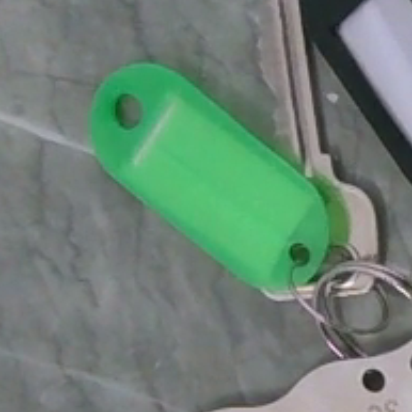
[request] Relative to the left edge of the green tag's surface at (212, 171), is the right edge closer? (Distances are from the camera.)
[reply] yes
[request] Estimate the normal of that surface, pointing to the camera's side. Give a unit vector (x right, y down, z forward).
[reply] (-0.45, 0.09, -0.89)
